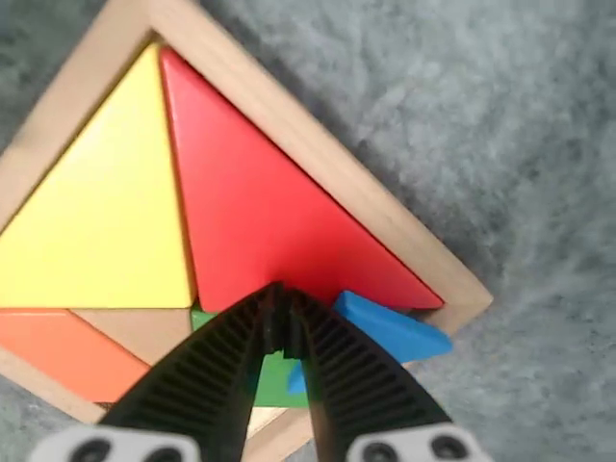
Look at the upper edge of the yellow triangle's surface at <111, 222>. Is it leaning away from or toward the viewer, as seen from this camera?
toward
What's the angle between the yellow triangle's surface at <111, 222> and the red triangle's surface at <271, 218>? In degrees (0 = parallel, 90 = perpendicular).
1 degree
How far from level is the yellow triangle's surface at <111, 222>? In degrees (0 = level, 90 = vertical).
2 degrees
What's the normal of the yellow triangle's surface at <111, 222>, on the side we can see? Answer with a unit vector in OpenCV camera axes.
x=-0.02, y=0.40, z=-0.91
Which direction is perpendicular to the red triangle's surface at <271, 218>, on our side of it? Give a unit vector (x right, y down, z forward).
x=-0.01, y=0.42, z=-0.91
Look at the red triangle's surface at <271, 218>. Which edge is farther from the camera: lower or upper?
lower
